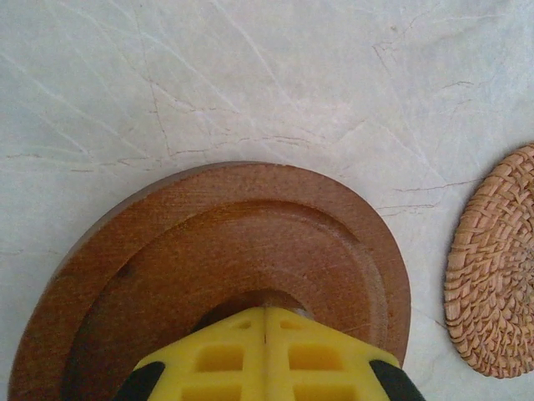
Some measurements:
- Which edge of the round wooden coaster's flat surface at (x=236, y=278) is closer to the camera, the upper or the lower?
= upper
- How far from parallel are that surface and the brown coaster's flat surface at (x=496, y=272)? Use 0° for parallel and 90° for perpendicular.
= 3 degrees
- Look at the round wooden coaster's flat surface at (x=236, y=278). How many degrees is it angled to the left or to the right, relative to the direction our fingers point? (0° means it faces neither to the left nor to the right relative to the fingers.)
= 20 degrees right
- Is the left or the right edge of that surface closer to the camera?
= left
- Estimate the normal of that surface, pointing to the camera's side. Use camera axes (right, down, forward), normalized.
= [0.35, 0.17, -0.92]
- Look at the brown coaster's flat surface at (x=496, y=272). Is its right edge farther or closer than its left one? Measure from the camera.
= farther
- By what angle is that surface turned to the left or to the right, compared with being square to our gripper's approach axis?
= 24 degrees right
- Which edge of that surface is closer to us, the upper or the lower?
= upper
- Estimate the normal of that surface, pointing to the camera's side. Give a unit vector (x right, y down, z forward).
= [0.40, 0.15, -0.90]
